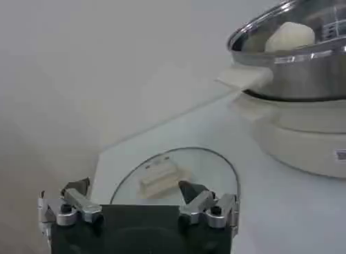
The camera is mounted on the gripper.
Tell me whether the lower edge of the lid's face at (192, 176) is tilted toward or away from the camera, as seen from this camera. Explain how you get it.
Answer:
Normal (right, down, forward): x=-0.34, y=-0.81, z=-0.48
Result: Toward
